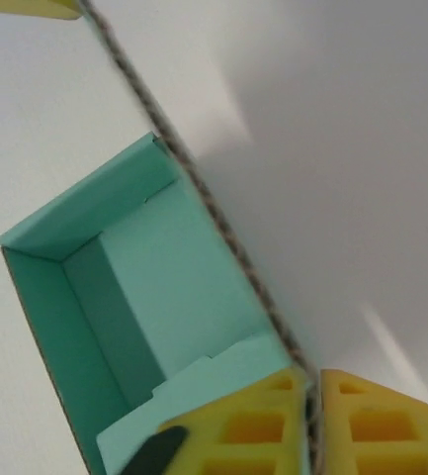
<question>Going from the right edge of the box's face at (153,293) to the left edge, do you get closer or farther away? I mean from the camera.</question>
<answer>Farther away.</answer>
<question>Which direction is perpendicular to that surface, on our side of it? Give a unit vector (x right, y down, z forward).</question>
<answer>[-0.45, -0.17, -0.88]</answer>
